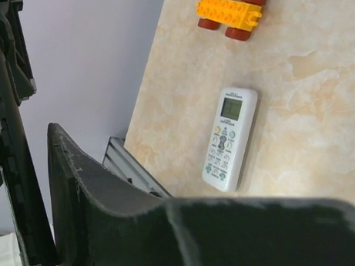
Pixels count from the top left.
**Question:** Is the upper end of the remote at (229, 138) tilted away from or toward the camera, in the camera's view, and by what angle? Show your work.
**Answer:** Ends: upper (242, 88); lower (215, 189)
Axis, lower to upper (right, down, forward): (0.24, -0.96, -0.14)
Result: 7° toward

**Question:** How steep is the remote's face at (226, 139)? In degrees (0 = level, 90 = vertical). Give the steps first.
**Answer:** Normal (right, down, forward): (-0.79, -0.11, -0.60)
Up: (-0.81, -0.11, -0.58)
Result: 1°

